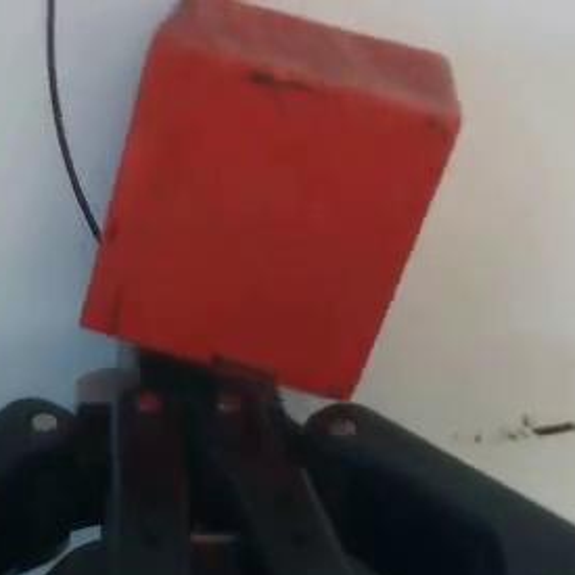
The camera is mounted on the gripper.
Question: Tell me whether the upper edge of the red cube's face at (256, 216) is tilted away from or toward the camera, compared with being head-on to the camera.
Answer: toward

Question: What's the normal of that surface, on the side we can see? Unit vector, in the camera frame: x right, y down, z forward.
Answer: x=0.10, y=0.33, z=-0.94

